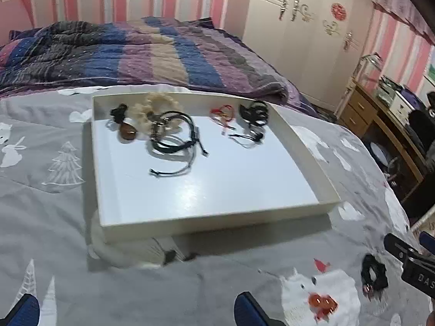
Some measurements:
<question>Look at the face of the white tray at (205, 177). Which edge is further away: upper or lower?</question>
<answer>Upper.</answer>
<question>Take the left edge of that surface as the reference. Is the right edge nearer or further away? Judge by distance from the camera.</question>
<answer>Further away.</answer>
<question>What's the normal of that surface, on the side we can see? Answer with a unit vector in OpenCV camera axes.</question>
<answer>[0.30, -0.71, -0.64]</answer>
